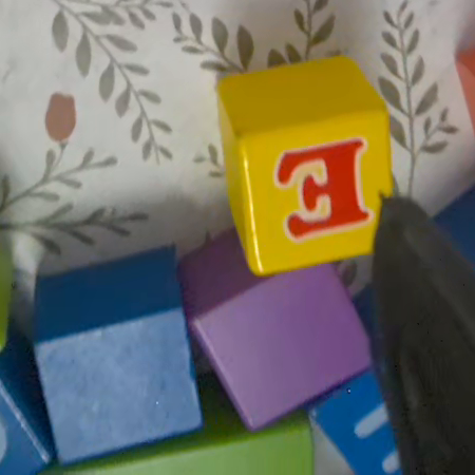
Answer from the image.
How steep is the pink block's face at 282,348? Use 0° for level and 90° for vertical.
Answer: 2°
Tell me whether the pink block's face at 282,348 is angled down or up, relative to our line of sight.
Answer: down
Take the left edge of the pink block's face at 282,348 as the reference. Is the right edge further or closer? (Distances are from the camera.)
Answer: further
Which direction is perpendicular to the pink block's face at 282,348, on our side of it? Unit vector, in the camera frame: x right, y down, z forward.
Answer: x=0.21, y=0.58, z=-0.79
